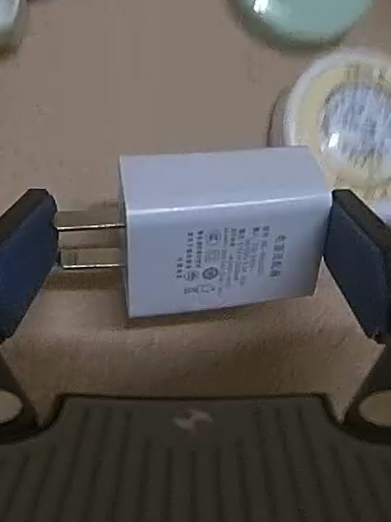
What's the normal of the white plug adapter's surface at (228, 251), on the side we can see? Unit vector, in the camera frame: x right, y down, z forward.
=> [0.13, 0.62, -0.77]
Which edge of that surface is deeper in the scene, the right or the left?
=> Right.
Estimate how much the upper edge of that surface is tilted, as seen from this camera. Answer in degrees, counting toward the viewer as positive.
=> 38
